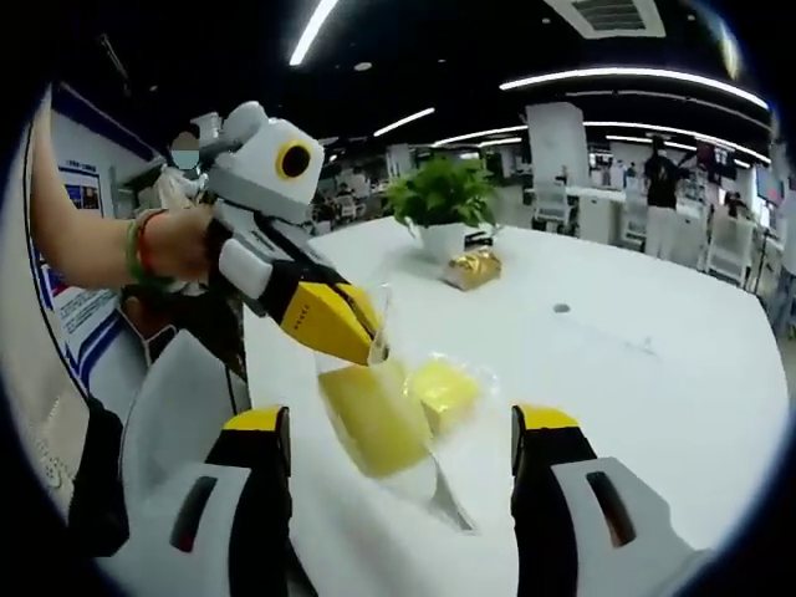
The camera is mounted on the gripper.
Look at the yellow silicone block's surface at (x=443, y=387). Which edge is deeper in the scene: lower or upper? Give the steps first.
Normal (right, down, forward): x=-0.18, y=-0.89, z=-0.41
Result: The upper edge.
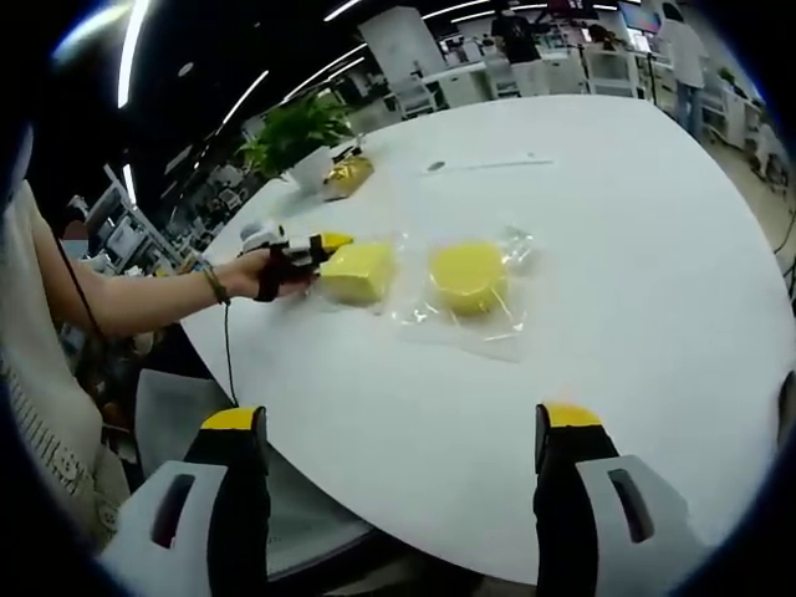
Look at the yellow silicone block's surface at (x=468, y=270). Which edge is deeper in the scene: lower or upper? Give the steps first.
Normal (right, down, forward): x=-0.48, y=-0.47, z=-0.74
Result: The upper edge.
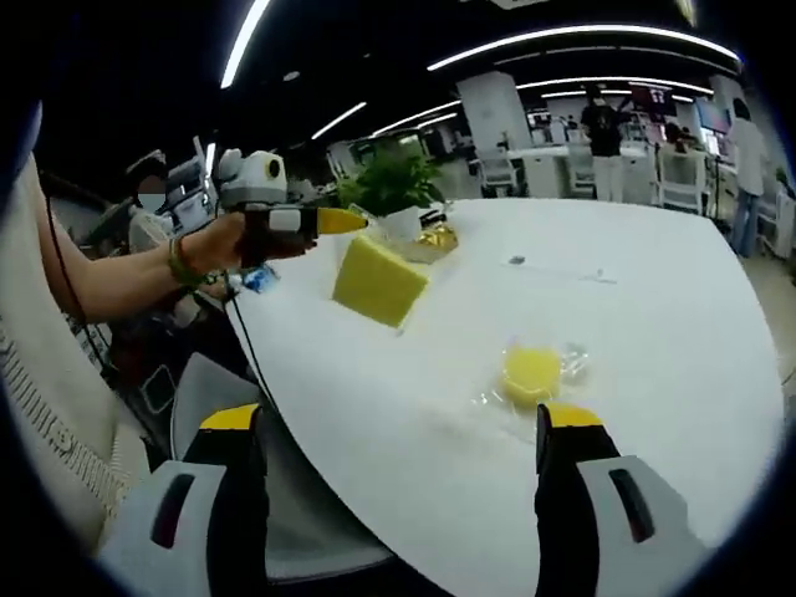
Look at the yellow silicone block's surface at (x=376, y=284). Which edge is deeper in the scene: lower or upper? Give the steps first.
Normal (right, down, forward): x=-0.12, y=0.26, z=-0.96
Result: The lower edge.
